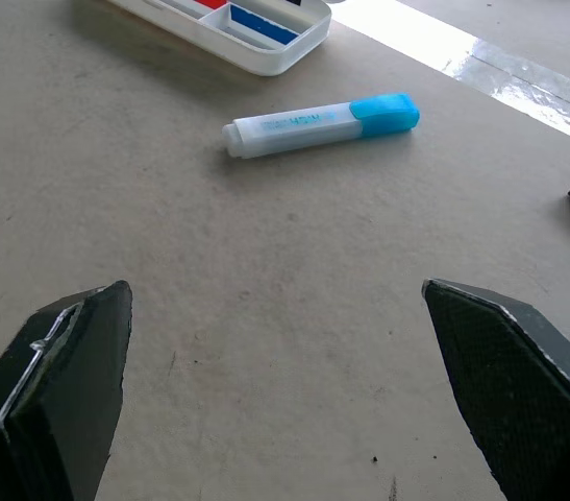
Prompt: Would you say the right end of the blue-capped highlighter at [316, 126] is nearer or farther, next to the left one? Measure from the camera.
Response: Farther.

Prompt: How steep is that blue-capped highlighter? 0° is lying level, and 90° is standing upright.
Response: 2°.

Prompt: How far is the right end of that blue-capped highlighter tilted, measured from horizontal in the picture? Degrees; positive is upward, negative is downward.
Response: 10

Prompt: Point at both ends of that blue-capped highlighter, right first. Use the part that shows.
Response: [419, 109] and [224, 142]

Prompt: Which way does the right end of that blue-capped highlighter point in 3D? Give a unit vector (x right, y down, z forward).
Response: [0.92, -0.22, 0.31]

